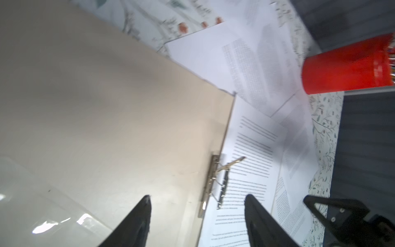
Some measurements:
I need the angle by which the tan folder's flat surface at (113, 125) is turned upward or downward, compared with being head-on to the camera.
3 deg down
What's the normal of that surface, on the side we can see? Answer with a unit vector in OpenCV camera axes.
(0.52, 0.04, -0.85)
